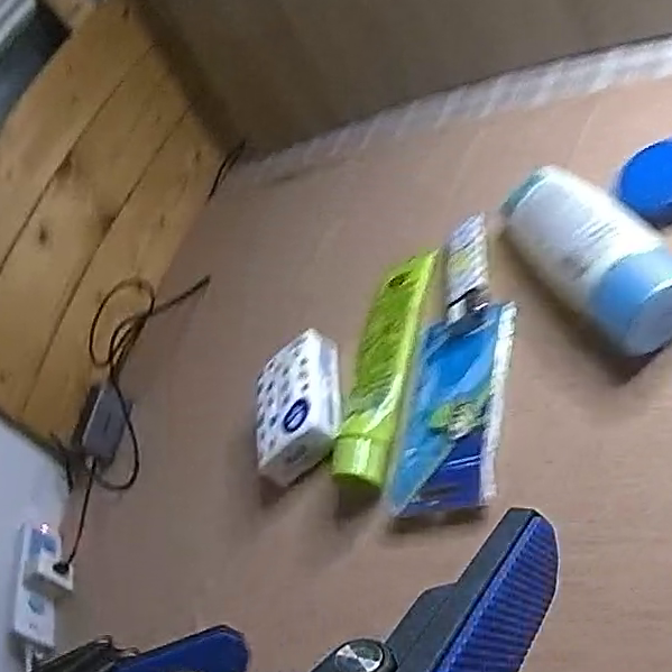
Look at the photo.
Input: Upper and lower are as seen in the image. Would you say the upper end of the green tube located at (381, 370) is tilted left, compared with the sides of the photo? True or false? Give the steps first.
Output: Ends: upper (417, 244); lower (354, 498)
Result: False.
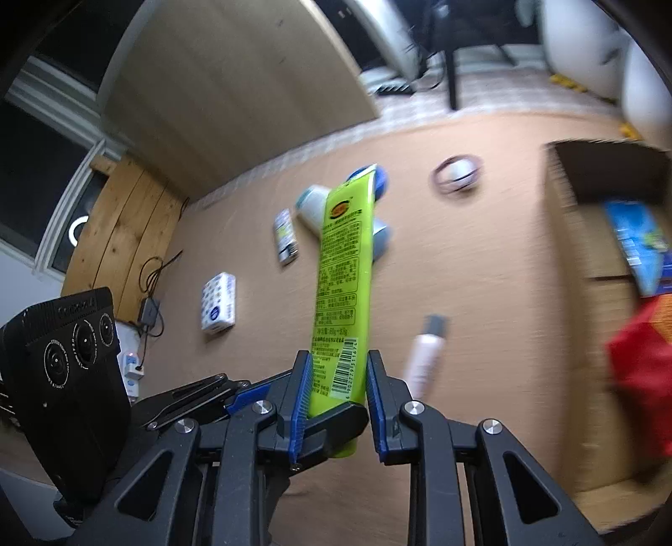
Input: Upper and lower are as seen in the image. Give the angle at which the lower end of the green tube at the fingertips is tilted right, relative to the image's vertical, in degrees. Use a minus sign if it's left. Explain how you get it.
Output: Ends: lower (336, 419); upper (351, 162)
Result: -4
